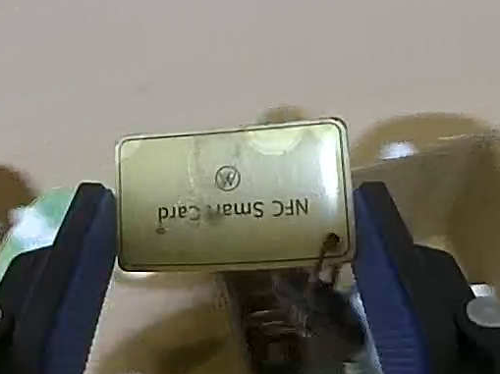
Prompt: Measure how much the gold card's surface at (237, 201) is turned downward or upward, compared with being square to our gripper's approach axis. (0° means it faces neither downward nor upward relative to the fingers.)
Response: upward by 28°

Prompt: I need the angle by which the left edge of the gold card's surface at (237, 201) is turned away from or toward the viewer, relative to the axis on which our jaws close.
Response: away from the viewer by 6°

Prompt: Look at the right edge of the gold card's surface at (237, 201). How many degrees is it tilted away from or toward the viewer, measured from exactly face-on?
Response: toward the viewer by 5°

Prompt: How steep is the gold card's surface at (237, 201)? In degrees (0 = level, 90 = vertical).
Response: 34°

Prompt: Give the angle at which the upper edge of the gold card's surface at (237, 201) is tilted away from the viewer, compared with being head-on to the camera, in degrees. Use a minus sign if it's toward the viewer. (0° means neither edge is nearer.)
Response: -2

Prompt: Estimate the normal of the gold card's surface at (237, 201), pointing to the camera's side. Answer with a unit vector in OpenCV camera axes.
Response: x=-0.06, y=0.01, z=-1.00

